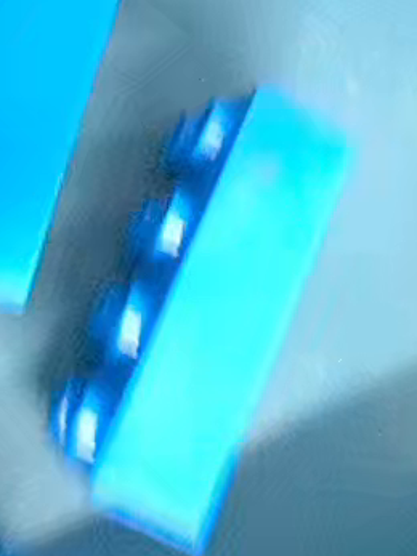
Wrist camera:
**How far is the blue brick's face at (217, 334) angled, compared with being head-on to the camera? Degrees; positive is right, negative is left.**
21

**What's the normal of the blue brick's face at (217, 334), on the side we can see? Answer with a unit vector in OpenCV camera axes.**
[0.35, 0.08, -0.93]

